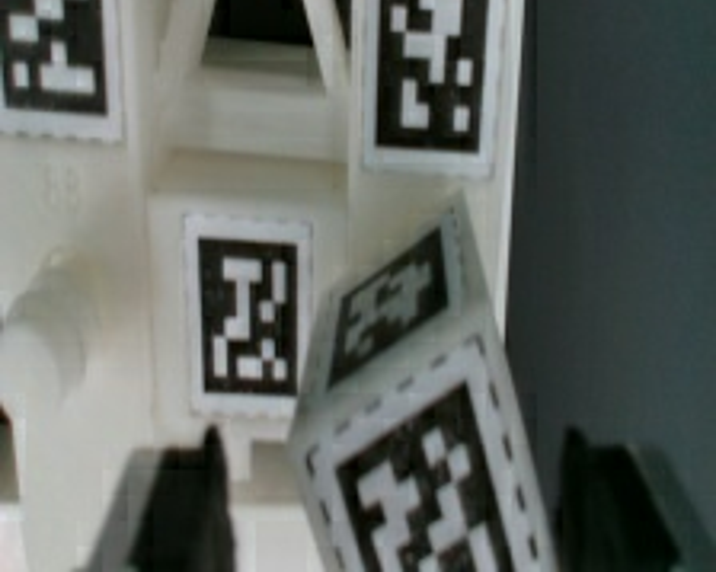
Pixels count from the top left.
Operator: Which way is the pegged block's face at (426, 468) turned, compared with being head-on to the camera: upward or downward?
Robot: down
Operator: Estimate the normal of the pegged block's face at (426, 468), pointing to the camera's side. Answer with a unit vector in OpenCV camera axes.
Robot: (-0.03, 0.38, -0.93)
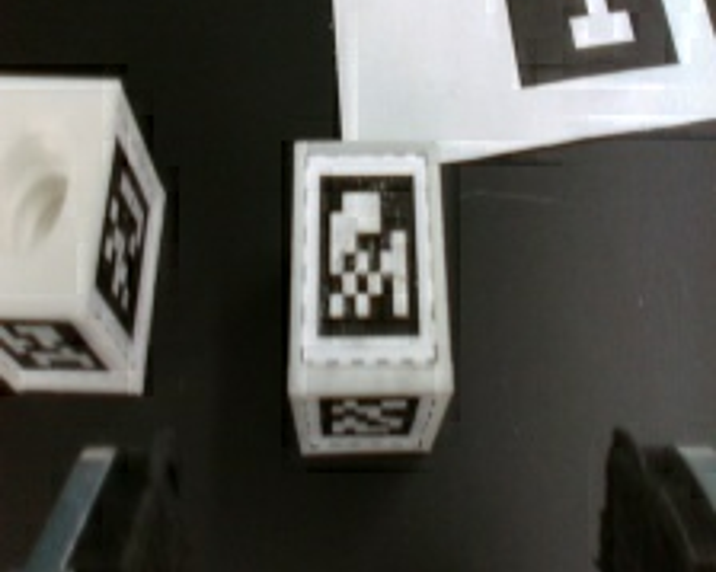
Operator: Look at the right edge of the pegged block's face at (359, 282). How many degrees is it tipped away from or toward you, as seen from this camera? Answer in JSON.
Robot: {"direction": "away", "degrees": 2}
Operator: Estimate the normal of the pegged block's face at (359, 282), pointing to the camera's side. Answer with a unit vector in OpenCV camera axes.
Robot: (0.03, -0.38, -0.93)
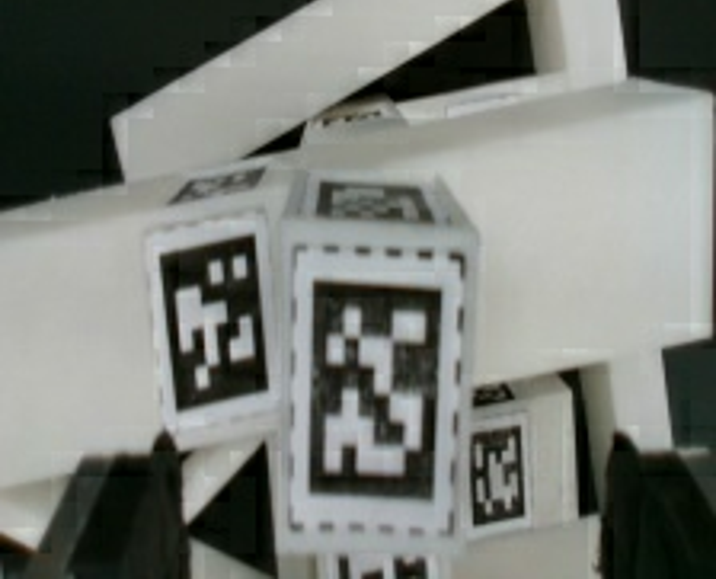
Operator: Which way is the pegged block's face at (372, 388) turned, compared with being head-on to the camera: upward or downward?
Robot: down
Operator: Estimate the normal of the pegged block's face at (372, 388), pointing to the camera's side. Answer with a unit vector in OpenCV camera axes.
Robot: (-0.02, 0.26, -0.97)
